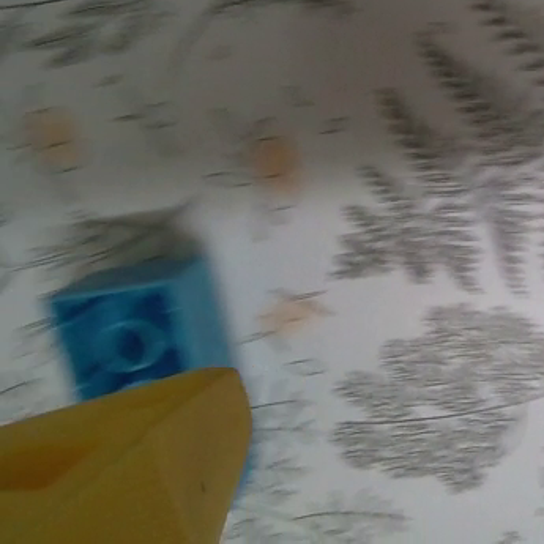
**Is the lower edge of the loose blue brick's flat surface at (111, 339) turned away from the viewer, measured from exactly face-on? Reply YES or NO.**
YES

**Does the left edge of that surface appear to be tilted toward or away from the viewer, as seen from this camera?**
Away.

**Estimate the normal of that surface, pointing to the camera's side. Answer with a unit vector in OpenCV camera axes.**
x=-0.30, y=0.32, z=-0.90

